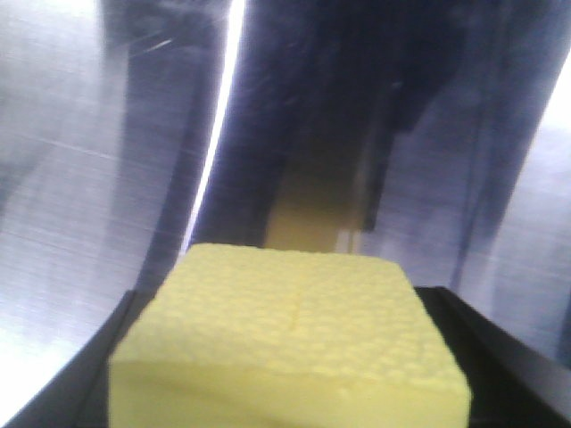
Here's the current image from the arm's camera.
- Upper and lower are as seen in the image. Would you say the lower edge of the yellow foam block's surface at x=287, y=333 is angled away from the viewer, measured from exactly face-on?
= nope
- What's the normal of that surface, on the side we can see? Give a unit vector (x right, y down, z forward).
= x=0.07, y=-0.95, z=-0.31
